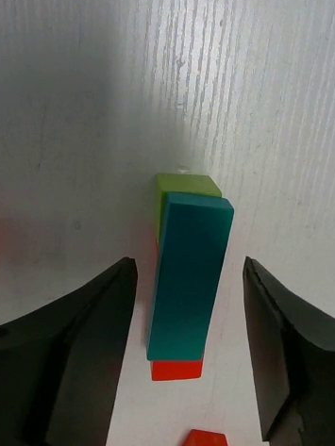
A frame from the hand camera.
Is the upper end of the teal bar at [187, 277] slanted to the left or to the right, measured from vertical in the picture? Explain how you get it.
Ends: upper [200, 194]; lower [174, 364]
Result: right
